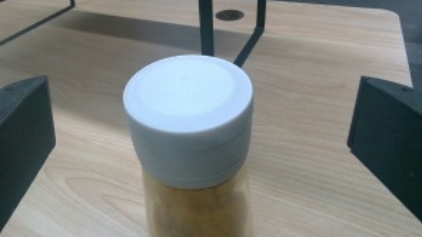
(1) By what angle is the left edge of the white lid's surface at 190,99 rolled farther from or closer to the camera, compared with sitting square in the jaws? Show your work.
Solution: Normal (right, down, forward): (-0.06, -0.71, -0.70)
Line between the fingertips: (0.99, -0.01, 0.13)
Result: Farther by 8°.
